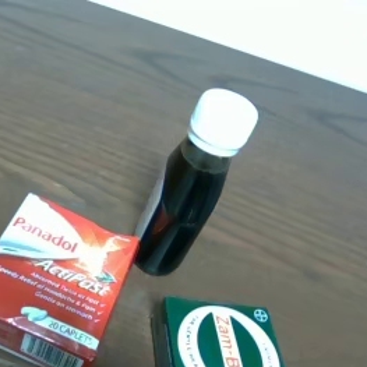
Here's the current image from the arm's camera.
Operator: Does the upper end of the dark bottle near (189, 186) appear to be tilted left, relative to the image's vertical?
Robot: No
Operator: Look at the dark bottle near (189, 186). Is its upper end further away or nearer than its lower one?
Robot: Nearer
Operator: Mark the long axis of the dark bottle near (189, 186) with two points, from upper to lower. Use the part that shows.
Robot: (235, 93) and (146, 272)
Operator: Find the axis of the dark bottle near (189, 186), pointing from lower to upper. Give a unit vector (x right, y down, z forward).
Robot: x=0.38, y=-0.81, z=-0.45
